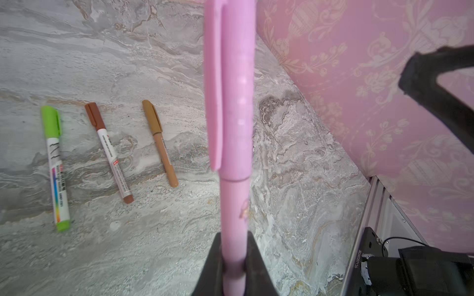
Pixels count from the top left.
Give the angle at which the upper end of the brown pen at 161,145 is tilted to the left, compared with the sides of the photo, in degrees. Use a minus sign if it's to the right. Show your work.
Ends: upper 146,99; lower 174,187
Result: 18
